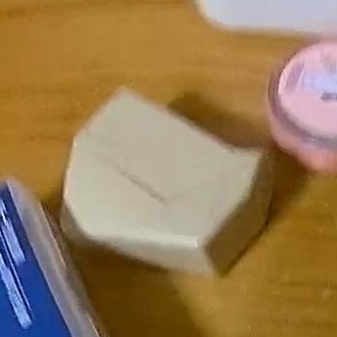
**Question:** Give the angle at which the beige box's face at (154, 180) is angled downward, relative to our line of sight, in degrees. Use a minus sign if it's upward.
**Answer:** -27

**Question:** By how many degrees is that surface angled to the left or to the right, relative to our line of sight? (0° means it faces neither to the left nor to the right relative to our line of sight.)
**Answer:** To the left by 23°.

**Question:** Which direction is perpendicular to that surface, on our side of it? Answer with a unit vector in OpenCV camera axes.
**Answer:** x=-0.33, y=-0.44, z=-0.84

